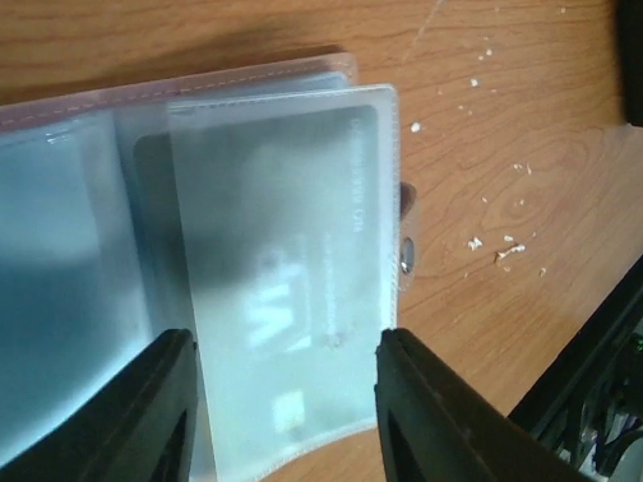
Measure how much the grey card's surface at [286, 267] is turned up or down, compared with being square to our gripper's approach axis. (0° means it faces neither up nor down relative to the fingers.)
10 degrees up
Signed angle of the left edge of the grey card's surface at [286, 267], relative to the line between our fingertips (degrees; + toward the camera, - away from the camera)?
26
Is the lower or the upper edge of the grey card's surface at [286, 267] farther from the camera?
lower
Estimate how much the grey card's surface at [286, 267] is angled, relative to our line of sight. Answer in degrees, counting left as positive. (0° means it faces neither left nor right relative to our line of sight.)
-28
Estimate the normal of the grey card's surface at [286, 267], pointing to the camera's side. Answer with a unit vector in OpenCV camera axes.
[0.49, 0.33, -0.80]
